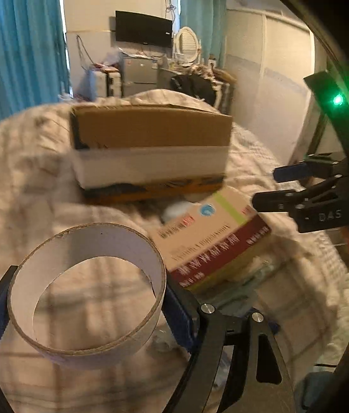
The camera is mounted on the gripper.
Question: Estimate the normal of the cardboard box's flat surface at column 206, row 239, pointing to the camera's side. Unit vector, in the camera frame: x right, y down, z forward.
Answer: x=-0.20, y=-0.68, z=-0.71

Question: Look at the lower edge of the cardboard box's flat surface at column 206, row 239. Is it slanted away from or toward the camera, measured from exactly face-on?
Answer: Toward.

